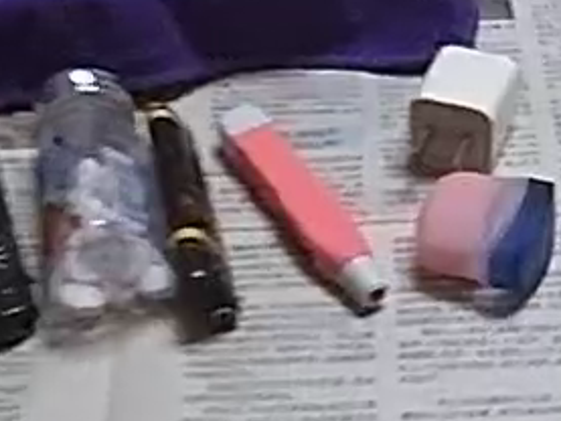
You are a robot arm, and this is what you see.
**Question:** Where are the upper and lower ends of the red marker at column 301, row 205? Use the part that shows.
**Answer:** column 221, row 106 and column 381, row 303

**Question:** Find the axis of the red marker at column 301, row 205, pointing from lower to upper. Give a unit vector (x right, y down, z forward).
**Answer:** x=-0.48, y=-0.60, z=0.64

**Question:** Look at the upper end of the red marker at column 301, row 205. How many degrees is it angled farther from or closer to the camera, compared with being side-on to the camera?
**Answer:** 40 degrees farther from the camera

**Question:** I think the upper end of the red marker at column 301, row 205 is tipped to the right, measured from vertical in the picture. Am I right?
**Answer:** no

